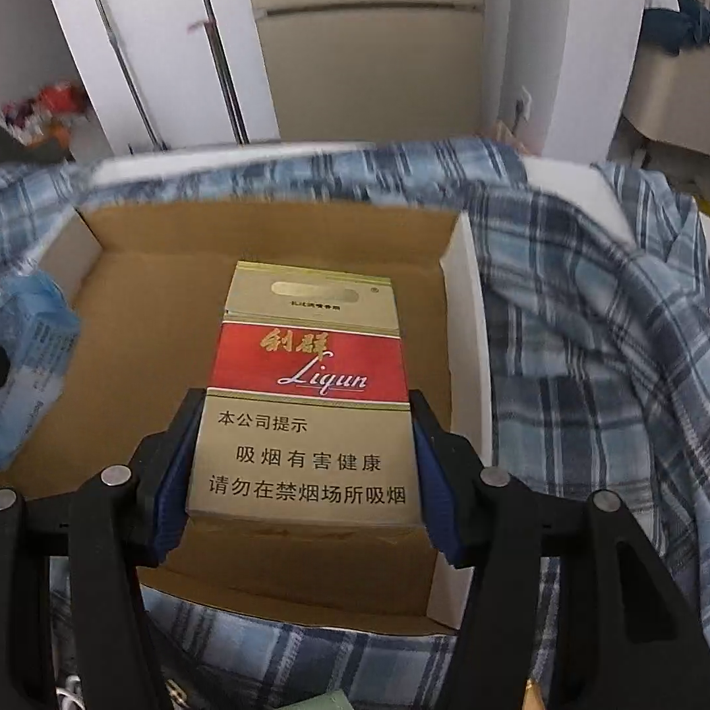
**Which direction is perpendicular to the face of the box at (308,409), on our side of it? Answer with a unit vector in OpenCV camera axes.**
(0.19, -0.56, -0.80)

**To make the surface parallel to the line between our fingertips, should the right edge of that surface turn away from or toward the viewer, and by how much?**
turn it toward the viewer by 5°

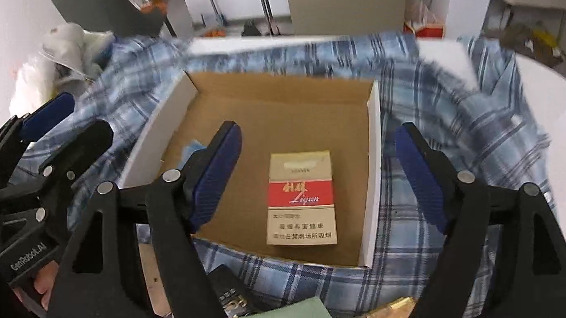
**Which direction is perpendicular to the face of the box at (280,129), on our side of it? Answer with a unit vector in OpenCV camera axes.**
(-0.19, -0.42, -0.89)

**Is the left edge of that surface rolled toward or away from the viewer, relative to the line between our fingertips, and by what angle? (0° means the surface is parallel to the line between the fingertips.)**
away by 5°

